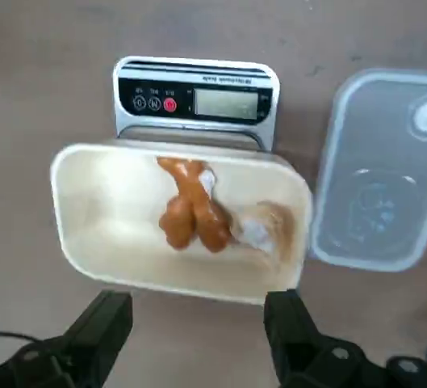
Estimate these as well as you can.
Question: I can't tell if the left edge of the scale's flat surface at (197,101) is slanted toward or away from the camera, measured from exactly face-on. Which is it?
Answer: Away from the camera.

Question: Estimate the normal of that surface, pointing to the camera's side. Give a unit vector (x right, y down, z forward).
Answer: x=-0.16, y=0.34, z=-0.93

